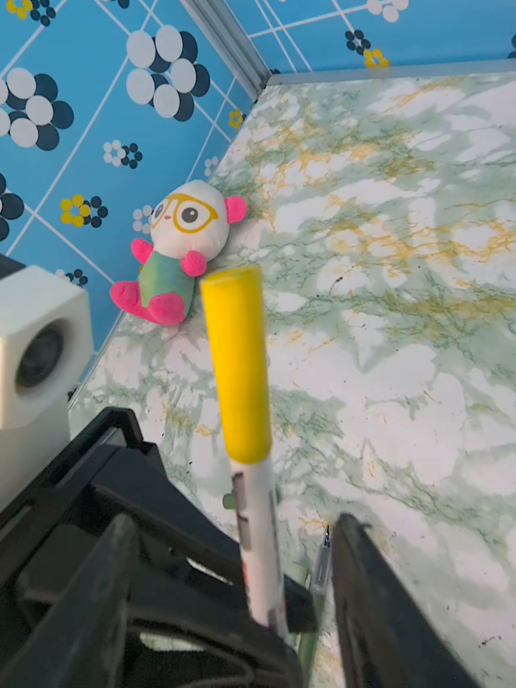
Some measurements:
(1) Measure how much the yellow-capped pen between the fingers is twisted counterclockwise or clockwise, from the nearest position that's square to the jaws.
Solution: 6 degrees CCW.
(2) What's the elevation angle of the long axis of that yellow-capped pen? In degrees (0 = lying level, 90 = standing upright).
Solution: 47 degrees.
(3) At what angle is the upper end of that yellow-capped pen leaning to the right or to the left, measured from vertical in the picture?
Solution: 6 degrees left.
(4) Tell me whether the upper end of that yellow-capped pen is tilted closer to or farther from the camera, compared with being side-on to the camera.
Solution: Closer.
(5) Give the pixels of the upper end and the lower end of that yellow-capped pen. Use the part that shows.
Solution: (x=231, y=268) and (x=269, y=638)
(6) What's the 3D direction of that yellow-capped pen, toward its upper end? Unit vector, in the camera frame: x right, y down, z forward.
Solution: [-0.07, -0.87, -0.49]
